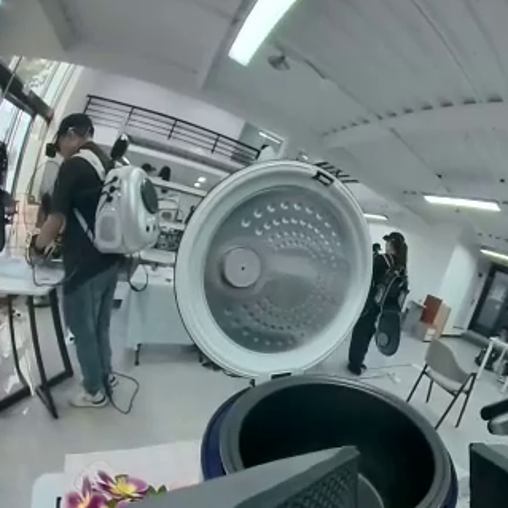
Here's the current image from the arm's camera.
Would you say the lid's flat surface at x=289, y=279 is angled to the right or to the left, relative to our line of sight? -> right
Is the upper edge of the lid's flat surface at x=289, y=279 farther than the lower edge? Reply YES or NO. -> NO
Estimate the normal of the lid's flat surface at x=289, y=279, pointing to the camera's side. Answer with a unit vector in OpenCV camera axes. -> (0.38, 0.14, -0.91)
